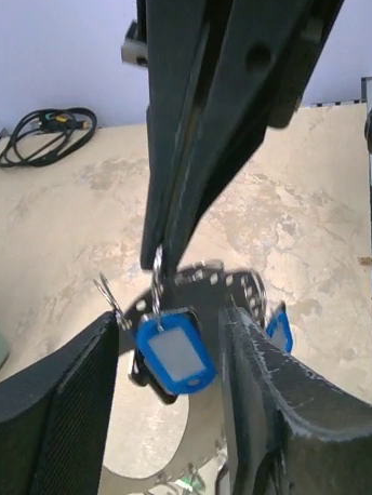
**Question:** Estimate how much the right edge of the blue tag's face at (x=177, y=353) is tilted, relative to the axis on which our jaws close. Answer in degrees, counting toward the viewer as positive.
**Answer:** -3

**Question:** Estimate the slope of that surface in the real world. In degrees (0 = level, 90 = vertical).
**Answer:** 70 deg

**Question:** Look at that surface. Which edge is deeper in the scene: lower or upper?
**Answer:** the lower edge

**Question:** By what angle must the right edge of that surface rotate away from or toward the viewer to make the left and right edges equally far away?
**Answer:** turn it toward the viewer by 2 deg

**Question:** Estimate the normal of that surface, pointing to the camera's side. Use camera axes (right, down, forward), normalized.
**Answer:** x=0.04, y=0.40, z=-0.92

